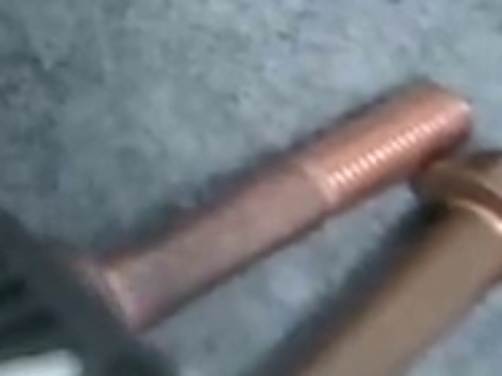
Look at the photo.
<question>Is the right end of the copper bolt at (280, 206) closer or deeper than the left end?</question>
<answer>deeper</answer>
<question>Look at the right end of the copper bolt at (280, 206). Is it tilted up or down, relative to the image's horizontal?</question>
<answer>up</answer>
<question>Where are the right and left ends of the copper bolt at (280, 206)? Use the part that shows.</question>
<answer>(461, 98) and (108, 307)</answer>
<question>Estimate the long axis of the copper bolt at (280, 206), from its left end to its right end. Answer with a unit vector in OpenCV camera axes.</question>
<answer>(0.71, -0.46, 0.53)</answer>
